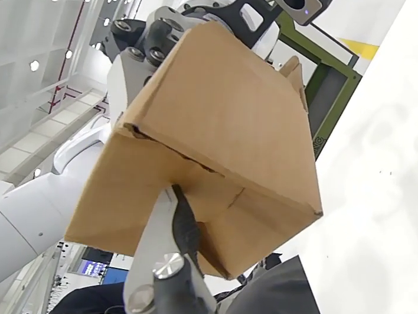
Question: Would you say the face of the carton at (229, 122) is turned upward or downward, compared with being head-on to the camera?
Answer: Up.

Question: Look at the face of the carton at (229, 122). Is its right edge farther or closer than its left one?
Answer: Farther.

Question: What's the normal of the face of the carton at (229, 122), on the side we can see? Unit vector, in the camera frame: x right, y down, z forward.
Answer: x=0.51, y=-0.56, z=-0.66

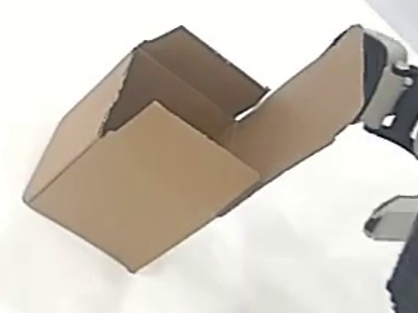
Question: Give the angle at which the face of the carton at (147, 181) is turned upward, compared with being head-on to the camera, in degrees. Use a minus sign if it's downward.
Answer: -44

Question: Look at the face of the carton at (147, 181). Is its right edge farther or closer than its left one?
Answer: Closer.

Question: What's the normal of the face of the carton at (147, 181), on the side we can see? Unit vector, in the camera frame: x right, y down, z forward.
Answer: x=-0.11, y=0.66, z=-0.74

